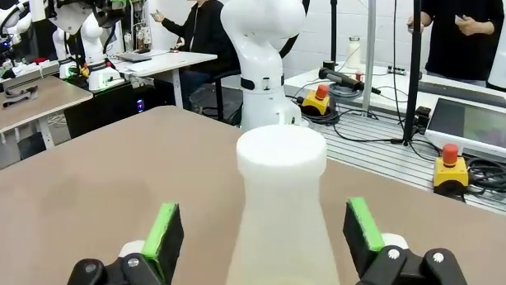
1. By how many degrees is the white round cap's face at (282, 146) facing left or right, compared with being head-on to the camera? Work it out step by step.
Normal (right, down, forward): [-0.04, -0.89, -0.45]
Result: 0 degrees
